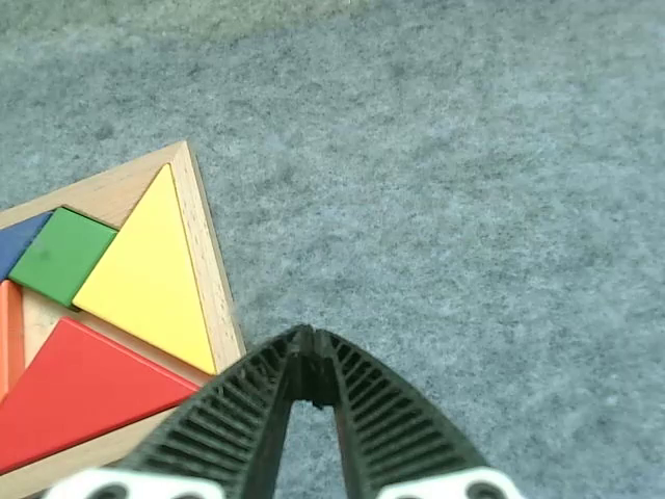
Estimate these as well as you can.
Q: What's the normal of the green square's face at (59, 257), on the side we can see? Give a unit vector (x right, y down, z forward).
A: [-0.20, -0.41, -0.89]
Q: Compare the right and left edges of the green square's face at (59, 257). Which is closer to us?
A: the right edge
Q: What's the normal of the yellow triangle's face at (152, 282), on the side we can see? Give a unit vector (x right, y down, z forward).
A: [-0.17, -0.41, -0.90]
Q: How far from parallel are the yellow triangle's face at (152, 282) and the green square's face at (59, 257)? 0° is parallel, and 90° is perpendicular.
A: 2 degrees
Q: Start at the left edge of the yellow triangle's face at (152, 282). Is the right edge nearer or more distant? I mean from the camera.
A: nearer
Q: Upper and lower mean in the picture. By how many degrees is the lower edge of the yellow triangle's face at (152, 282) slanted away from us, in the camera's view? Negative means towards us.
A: -24
